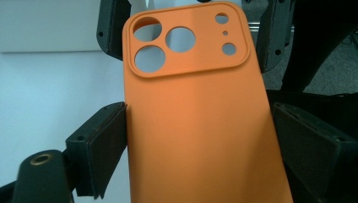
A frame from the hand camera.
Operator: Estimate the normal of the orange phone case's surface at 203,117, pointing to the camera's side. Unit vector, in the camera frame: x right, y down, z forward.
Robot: x=-0.03, y=-0.25, z=-0.97
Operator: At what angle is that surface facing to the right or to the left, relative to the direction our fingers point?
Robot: left by 2°
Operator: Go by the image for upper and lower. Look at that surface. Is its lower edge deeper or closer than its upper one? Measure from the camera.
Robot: closer
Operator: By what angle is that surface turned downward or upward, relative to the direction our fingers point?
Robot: up by 32°
